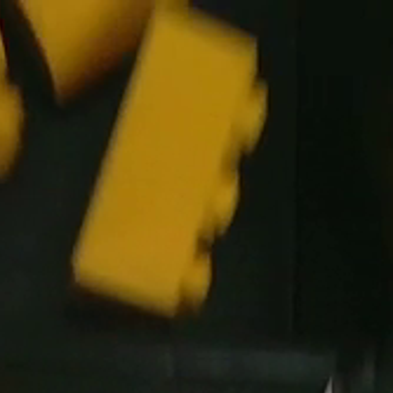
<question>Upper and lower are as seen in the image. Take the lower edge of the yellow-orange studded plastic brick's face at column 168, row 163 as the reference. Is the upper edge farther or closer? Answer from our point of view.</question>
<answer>farther</answer>
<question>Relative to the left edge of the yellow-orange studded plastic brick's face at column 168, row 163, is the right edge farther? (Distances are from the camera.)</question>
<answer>yep</answer>
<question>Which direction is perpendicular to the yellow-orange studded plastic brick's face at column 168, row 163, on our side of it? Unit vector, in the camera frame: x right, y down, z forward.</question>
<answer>[0.20, -0.25, -0.95]</answer>
